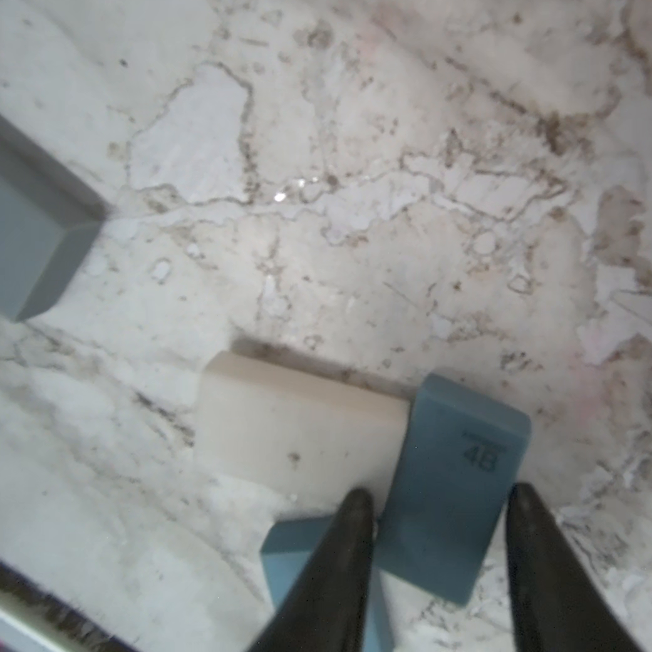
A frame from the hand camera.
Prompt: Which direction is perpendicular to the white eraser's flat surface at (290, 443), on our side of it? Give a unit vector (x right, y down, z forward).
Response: (-0.27, 0.37, -0.89)

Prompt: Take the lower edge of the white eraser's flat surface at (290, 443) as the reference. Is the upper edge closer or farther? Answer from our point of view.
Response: closer

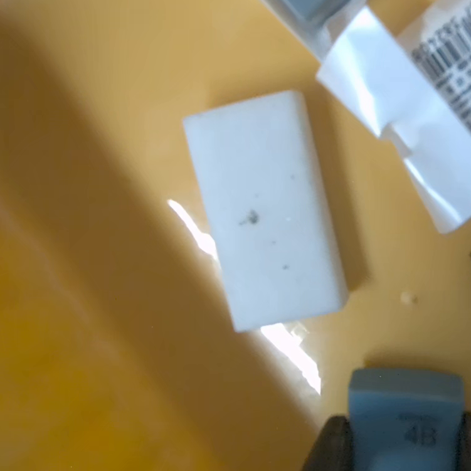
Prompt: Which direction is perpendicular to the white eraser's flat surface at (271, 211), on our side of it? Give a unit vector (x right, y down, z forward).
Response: (-0.31, 0.18, -0.93)

